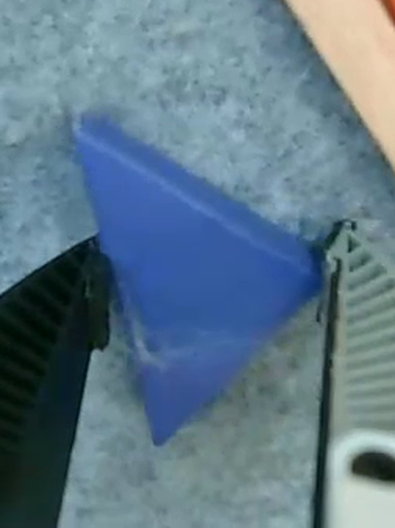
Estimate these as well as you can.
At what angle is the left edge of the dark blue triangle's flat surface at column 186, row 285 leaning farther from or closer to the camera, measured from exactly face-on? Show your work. Normal (right, down, forward): (0.00, 0.58, -0.81)
Result: farther by 1°
